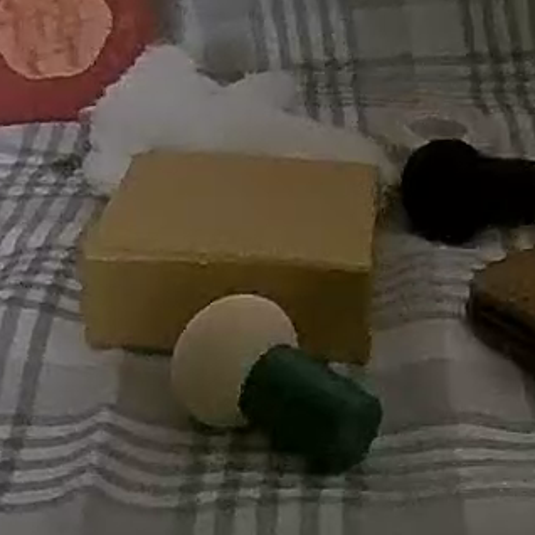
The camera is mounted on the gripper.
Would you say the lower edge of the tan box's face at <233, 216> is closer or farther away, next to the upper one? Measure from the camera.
Closer
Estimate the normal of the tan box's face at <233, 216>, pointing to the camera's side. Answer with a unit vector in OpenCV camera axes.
x=0.02, y=-0.88, z=-0.47
